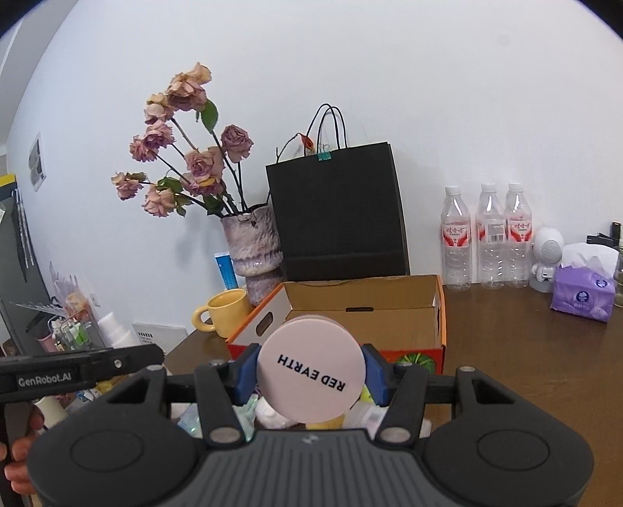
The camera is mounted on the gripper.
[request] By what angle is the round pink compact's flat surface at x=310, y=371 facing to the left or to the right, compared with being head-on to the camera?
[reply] To the left by 7°.
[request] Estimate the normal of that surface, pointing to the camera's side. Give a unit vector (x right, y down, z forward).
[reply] [-0.11, -0.09, -0.99]
